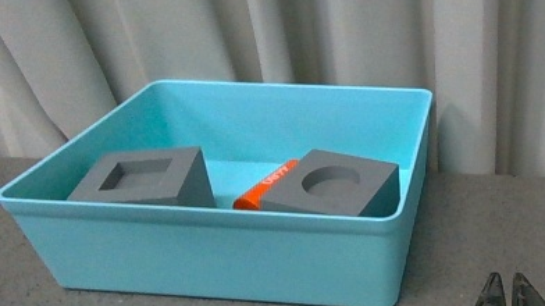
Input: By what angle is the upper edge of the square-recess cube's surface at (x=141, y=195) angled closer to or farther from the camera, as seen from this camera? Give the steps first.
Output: Normal (right, down, forward): (-0.15, -0.88, -0.45)
Result: farther by 61°
